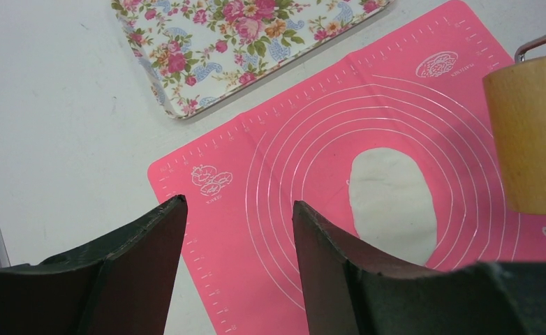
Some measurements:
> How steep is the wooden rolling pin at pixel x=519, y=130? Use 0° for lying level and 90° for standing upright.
16 deg.
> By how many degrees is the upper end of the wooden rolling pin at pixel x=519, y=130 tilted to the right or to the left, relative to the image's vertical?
Left by 6 deg.
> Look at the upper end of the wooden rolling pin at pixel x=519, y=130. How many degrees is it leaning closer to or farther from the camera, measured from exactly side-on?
Closer by 6 deg.
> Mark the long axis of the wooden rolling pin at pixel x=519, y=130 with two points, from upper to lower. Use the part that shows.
x=511, y=45 and x=527, y=213
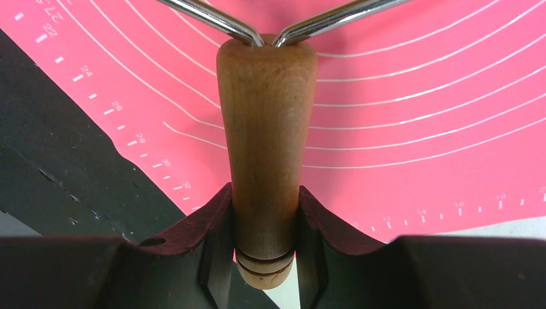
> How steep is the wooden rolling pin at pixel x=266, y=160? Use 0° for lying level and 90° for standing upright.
7 deg.
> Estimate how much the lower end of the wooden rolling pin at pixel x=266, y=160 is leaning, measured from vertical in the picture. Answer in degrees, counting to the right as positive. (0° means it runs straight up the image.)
0
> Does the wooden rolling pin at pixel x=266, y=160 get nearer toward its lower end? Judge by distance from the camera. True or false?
False.
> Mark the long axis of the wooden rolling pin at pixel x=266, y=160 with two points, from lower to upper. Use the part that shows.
x=266, y=289 and x=266, y=35
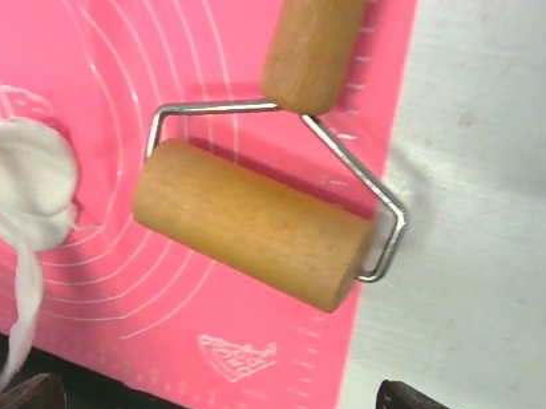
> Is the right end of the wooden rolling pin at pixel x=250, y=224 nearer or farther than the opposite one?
Nearer.
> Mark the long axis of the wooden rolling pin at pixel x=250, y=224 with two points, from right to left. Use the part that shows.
x=357, y=276 and x=142, y=171
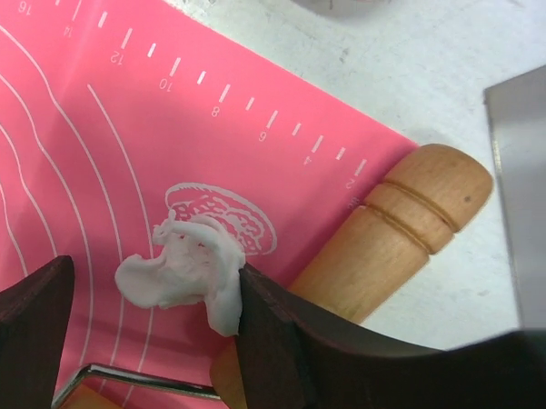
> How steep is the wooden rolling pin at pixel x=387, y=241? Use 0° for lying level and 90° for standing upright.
0 deg.
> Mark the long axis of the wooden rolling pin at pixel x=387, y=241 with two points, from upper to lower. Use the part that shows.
x=467, y=155 and x=317, y=316
